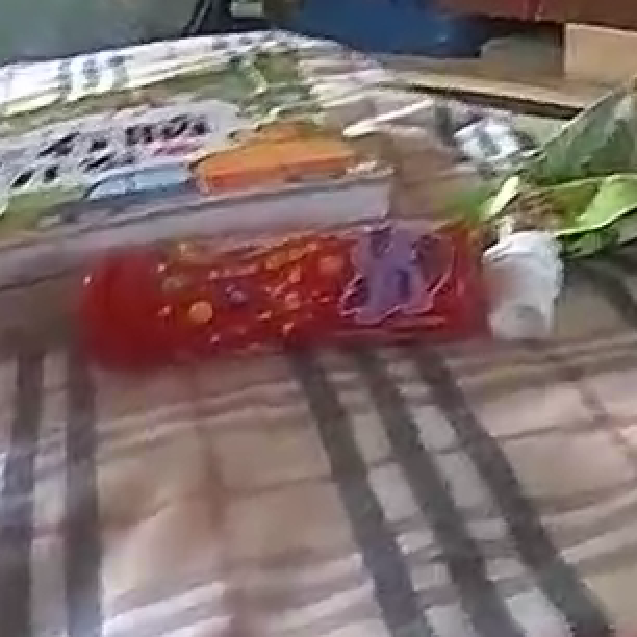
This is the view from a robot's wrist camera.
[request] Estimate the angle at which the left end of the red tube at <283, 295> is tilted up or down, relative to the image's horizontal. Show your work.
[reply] Ends: left <76, 324>; right <491, 278>
Result: down by 6 deg
